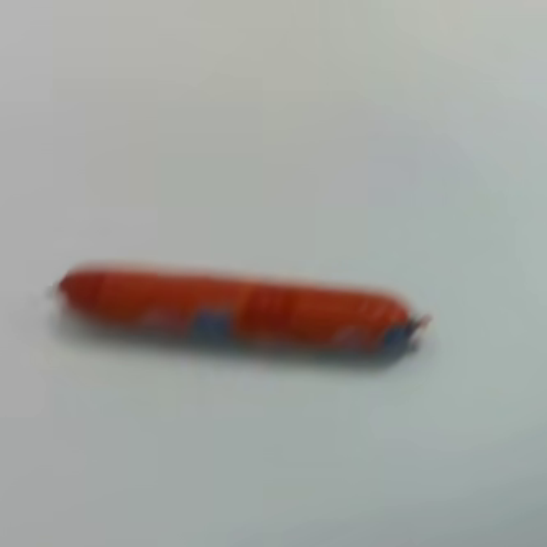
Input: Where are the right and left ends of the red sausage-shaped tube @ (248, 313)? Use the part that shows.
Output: (423, 333) and (56, 292)
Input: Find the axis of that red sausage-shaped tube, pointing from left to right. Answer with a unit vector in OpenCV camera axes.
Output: x=0.93, y=0.08, z=-0.35
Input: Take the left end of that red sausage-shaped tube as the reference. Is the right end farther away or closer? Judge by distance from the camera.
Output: Closer
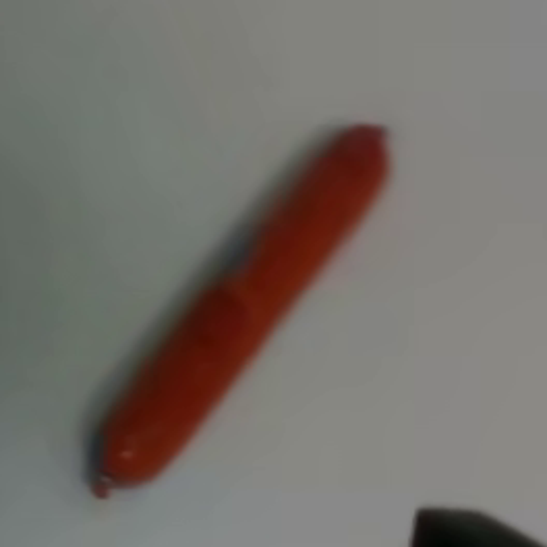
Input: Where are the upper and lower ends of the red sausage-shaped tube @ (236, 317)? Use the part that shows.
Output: (384, 132) and (96, 494)
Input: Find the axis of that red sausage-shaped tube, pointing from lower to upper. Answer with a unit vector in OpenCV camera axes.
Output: x=0.54, y=-0.70, z=0.46
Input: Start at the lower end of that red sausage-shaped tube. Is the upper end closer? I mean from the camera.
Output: No
